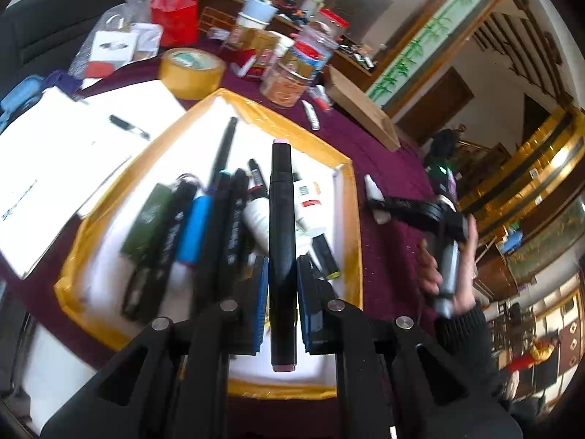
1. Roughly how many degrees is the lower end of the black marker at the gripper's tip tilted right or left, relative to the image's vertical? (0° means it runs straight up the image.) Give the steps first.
Ends: lower (x=285, y=371); upper (x=280, y=141)
Result: right by 1 degree
